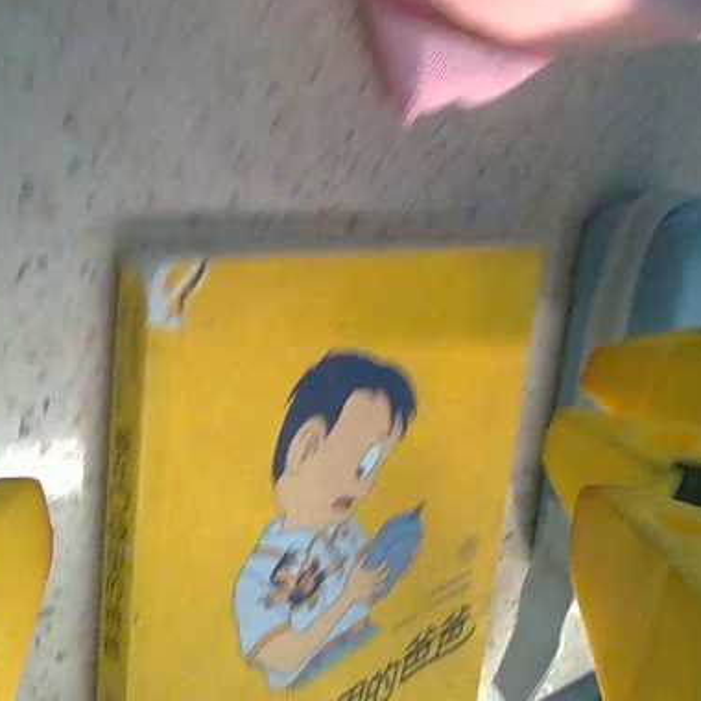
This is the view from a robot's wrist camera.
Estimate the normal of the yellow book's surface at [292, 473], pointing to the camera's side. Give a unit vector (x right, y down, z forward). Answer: (0.66, 0.31, -0.69)
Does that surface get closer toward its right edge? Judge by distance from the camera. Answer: No.
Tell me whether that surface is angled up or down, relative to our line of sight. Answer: Down.
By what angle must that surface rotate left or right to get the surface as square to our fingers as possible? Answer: Turn it left by 39°.
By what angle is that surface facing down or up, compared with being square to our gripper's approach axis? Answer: Up by 11°.
